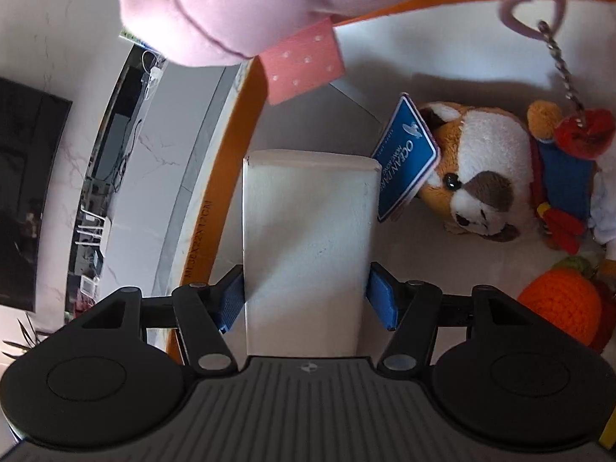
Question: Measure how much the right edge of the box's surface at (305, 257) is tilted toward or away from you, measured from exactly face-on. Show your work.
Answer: Normal (right, down, forward): x=0.01, y=0.33, z=-0.94
Result: 0°

